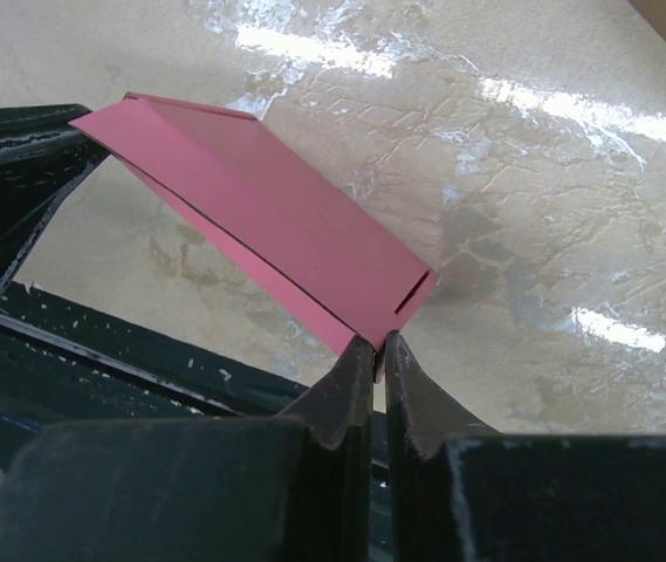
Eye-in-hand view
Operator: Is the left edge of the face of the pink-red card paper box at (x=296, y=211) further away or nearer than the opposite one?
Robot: nearer
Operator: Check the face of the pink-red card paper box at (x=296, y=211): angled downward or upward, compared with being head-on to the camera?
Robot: upward
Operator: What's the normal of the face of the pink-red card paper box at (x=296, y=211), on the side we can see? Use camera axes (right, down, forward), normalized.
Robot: x=0.55, y=-0.70, z=-0.45
